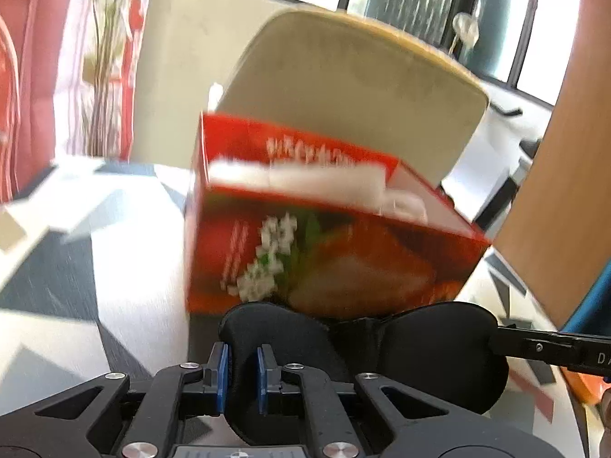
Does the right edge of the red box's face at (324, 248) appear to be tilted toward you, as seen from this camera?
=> No
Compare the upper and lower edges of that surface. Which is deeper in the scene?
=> The lower edge
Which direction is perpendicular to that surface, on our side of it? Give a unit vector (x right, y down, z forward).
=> x=0.25, y=0.52, z=-0.81
